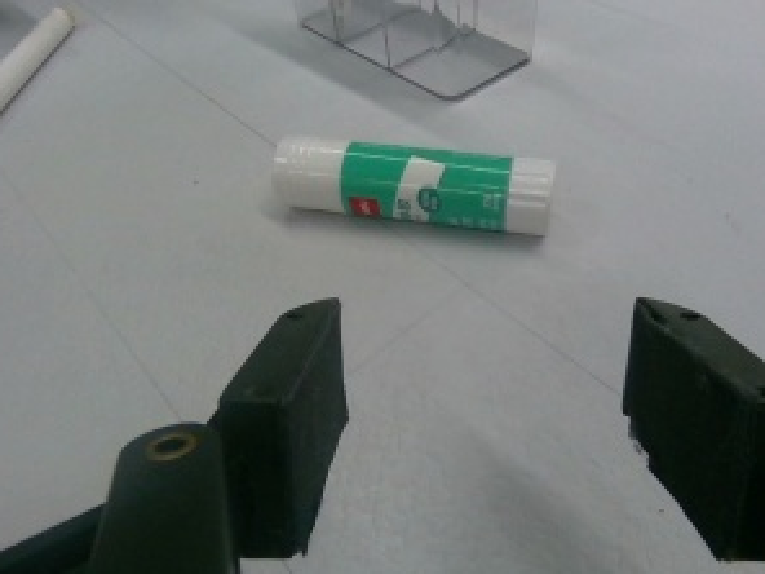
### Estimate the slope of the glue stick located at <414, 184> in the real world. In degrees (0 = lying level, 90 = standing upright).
0 degrees

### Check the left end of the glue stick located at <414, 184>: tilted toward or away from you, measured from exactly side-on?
away from me

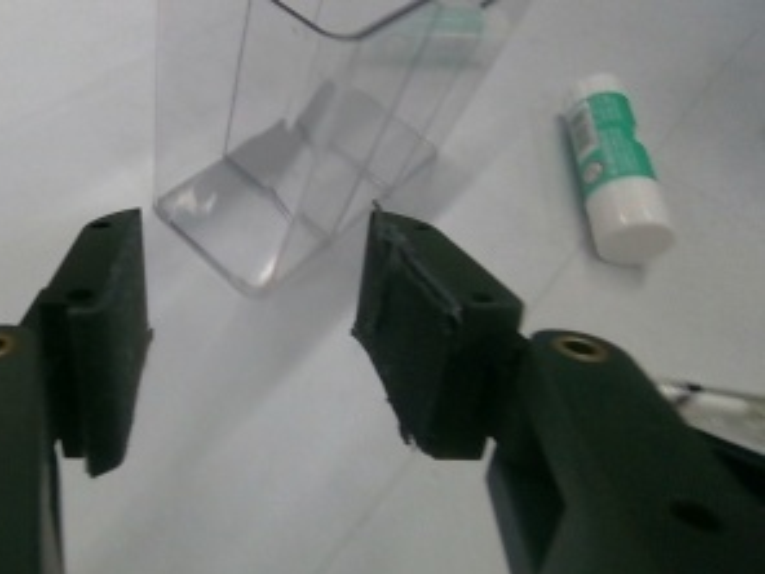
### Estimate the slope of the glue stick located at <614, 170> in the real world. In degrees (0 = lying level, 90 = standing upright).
2 degrees

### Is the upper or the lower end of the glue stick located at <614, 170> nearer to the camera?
the lower end

